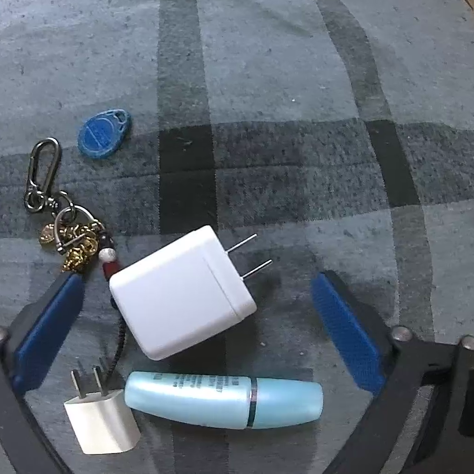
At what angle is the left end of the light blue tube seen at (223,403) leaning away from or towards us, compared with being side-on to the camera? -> 0 degrees
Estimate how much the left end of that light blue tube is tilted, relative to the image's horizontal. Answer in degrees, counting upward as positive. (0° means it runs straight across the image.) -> 4
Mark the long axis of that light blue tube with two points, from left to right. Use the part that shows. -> (124,388) and (323,402)
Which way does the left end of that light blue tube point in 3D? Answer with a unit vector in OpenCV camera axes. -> [-1.00, -0.05, 0.01]
